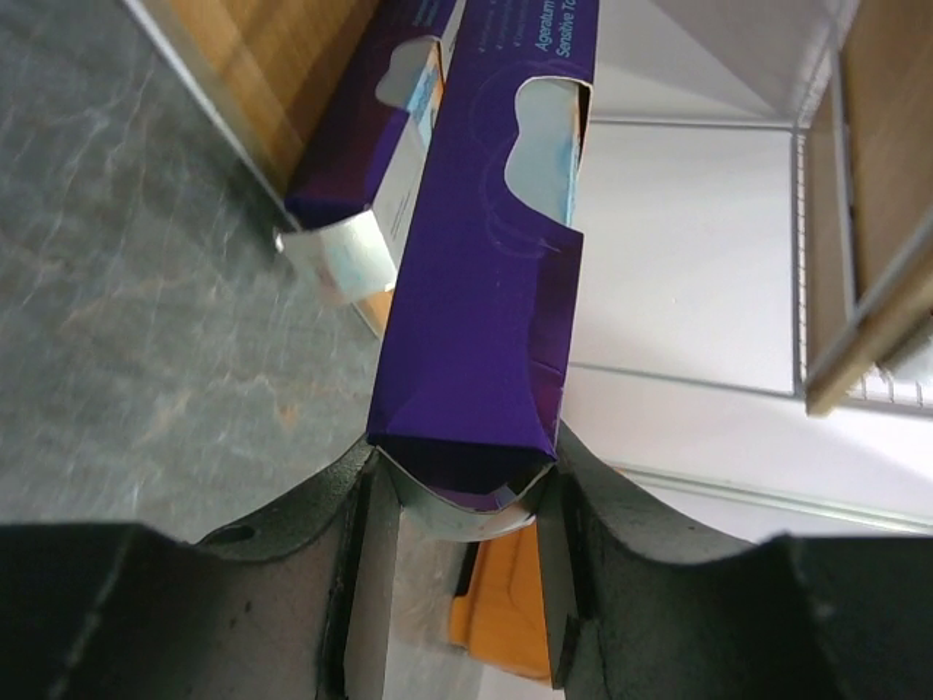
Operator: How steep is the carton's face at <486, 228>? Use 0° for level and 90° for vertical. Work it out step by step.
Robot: Normal (right, down, forward): (-0.05, -0.42, -0.91)
Up: (0.95, 0.14, -0.27)
Result: 82°
